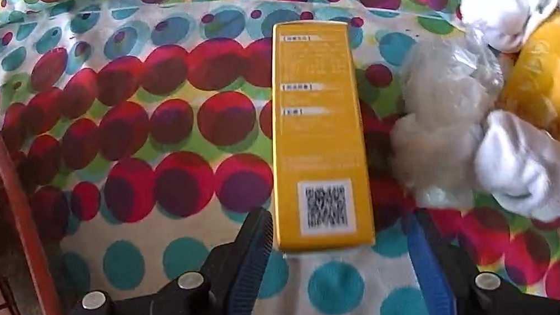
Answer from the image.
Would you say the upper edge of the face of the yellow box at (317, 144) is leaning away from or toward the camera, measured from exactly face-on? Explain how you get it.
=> Normal (right, down, forward): [-0.05, -0.31, -0.95]
Result: Away.
